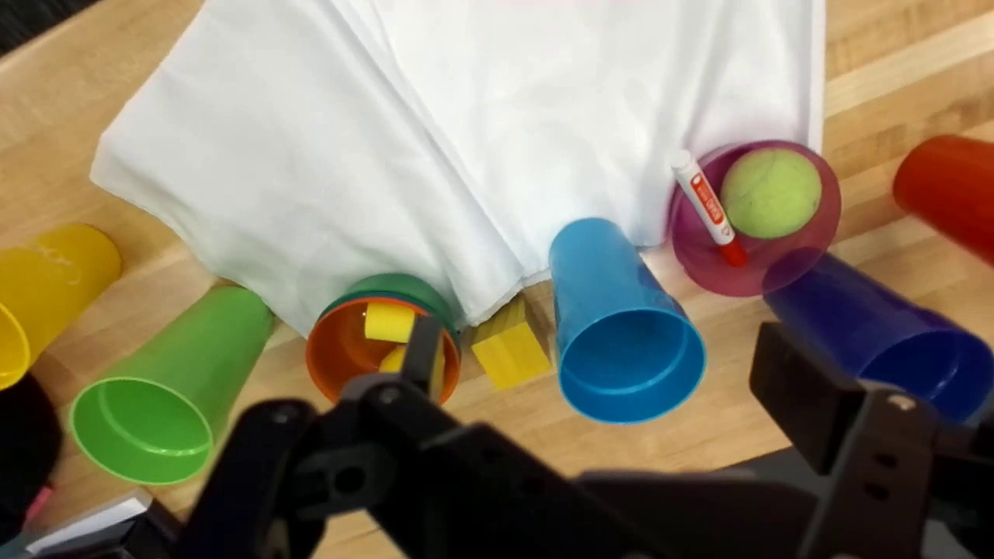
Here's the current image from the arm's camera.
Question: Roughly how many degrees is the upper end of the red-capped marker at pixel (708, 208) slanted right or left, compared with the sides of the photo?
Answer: left by 29 degrees

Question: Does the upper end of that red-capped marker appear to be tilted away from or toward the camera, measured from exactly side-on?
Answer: toward the camera

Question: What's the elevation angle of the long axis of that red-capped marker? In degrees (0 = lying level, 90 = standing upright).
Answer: 25 degrees

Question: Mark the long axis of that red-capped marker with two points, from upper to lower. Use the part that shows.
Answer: (676, 151) and (740, 266)

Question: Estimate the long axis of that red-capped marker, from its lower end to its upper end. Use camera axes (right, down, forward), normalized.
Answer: x=-0.56, y=-0.45, z=-0.69

